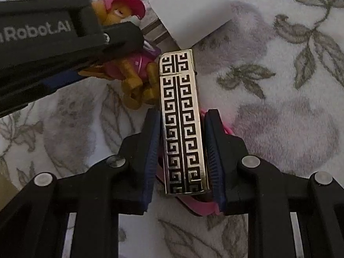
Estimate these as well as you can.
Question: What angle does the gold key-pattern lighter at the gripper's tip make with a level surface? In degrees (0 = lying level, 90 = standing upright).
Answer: 10 degrees

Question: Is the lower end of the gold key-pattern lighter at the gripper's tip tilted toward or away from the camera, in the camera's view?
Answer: Toward

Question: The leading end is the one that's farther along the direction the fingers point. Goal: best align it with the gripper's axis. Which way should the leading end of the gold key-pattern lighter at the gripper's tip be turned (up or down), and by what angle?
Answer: Turn it down by 38 degrees

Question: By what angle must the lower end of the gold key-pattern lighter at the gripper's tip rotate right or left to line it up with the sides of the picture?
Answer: Turn it left by 4 degrees

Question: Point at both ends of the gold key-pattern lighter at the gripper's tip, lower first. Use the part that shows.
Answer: (185, 195) and (175, 50)

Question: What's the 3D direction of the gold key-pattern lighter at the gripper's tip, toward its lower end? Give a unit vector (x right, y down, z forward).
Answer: [0.05, 0.94, -0.33]

